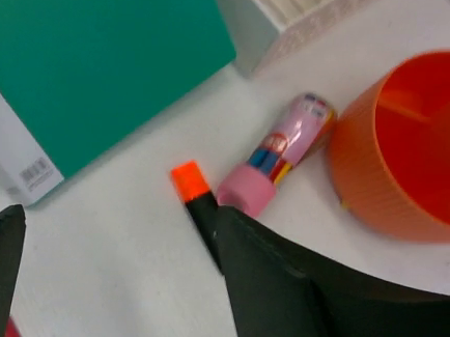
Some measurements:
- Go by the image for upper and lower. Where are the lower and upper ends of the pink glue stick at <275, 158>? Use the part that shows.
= <229, 212> and <324, 99>
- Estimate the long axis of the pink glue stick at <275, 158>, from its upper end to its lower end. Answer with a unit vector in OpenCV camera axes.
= x=-0.62, y=0.73, z=-0.30
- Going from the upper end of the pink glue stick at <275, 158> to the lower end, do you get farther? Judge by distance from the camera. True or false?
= False
